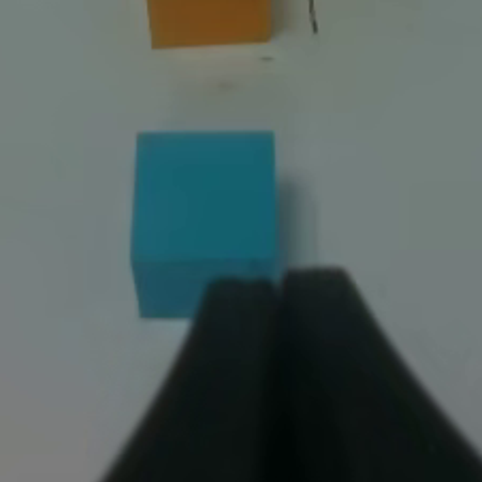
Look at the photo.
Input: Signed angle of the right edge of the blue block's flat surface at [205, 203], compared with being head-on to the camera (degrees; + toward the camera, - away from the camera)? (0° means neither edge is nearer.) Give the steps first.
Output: Normal (right, down, forward): (-0.02, -0.44, -0.90)
Result: 2
